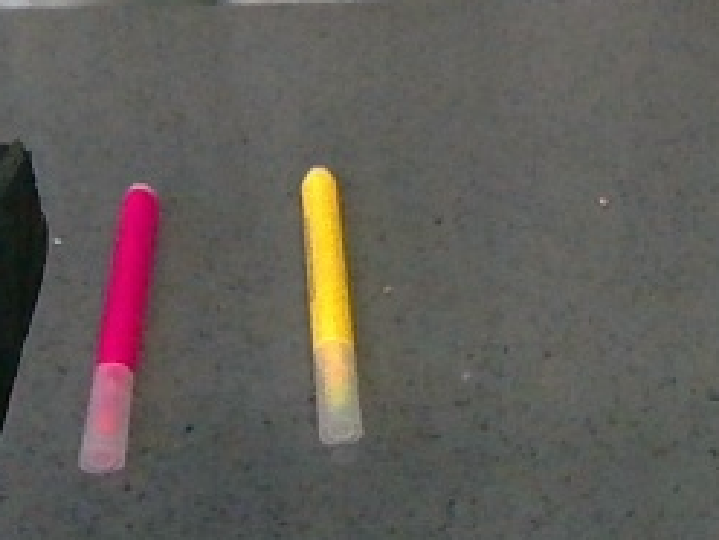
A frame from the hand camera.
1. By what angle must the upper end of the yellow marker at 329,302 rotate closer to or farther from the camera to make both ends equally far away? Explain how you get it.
Ends: upper 316,169; lower 343,443
Axis, lower to upper (right, down, forward): [-0.10, -0.76, 0.64]
Result: turn it closer to the camera by 39°
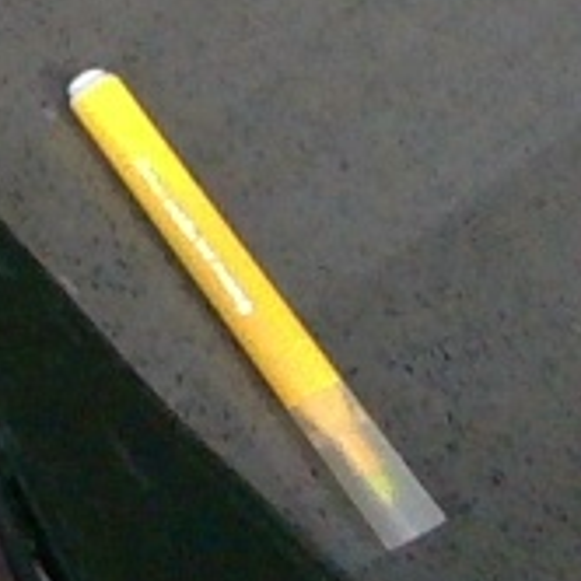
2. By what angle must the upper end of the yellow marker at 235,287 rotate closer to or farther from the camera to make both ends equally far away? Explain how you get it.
Ends: upper 81,75; lower 417,536
Axis, lower to upper (right, down, forward): [-0.55, -0.82, 0.15]
Result: turn it closer to the camera by 10°
